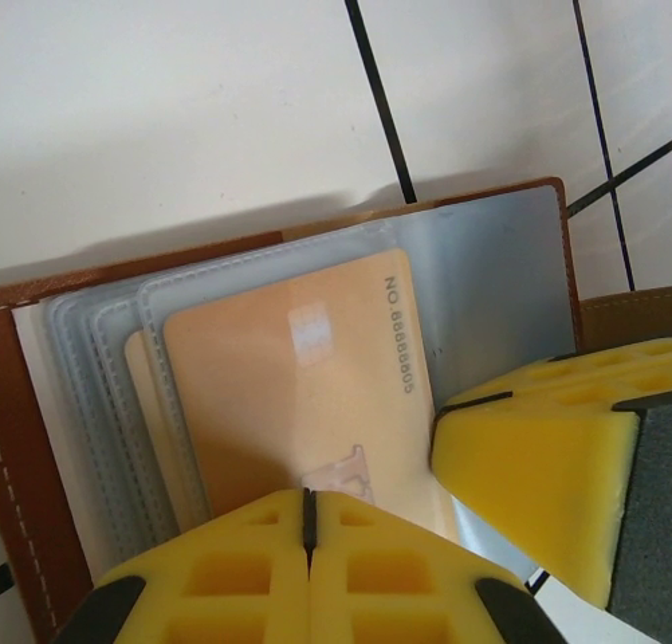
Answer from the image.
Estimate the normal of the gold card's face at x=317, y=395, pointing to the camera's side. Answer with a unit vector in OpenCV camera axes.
(0.60, 0.03, -0.80)
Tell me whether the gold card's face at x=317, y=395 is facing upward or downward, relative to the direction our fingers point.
up
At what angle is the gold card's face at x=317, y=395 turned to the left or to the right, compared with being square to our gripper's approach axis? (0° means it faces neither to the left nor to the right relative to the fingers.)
right by 36 degrees
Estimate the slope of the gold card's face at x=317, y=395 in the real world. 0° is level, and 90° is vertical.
2 degrees
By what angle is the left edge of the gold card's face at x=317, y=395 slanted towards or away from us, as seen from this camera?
towards by 35 degrees
